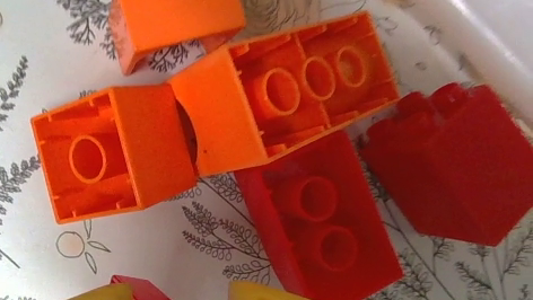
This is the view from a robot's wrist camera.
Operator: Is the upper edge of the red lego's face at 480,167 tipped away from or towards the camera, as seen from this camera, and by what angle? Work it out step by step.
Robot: Normal (right, down, forward): [0.39, -0.06, -0.92]
Result: away by 3 degrees
